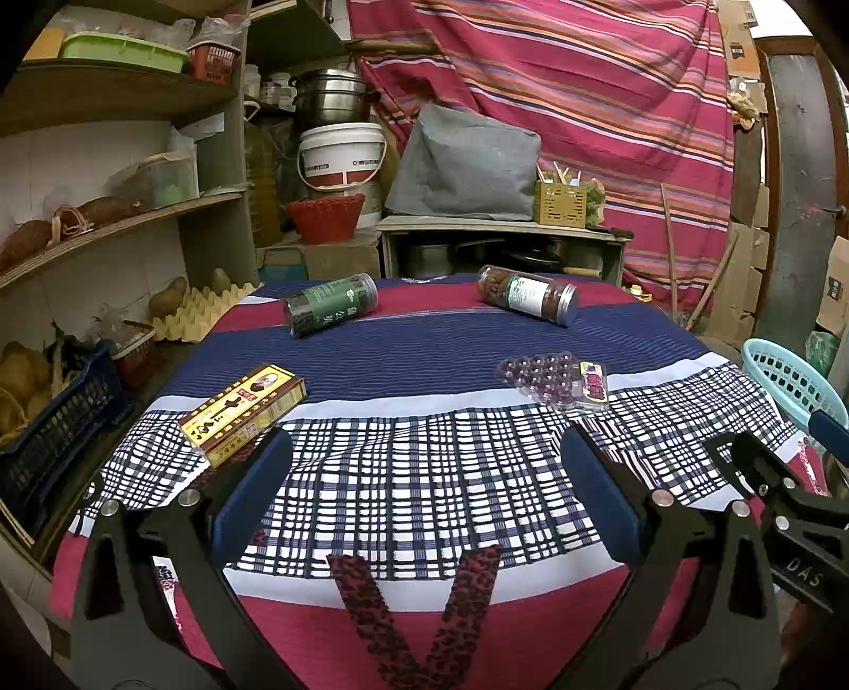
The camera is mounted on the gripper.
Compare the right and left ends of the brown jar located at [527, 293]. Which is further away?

The left end.

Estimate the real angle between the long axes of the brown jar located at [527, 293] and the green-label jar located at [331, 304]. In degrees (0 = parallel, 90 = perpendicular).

87°.

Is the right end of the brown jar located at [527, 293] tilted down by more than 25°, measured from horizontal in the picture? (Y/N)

N

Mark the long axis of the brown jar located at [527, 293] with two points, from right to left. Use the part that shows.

[577, 308] and [476, 280]

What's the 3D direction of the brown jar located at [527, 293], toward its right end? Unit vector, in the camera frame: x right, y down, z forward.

x=0.70, y=0.32, z=-0.64

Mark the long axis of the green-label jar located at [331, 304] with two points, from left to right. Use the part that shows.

[287, 322] and [376, 287]

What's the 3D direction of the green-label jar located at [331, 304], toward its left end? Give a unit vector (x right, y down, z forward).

x=-0.74, y=0.40, z=-0.55

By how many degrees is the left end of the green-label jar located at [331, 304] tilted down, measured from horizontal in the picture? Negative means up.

22

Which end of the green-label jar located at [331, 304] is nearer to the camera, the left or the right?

The left end.

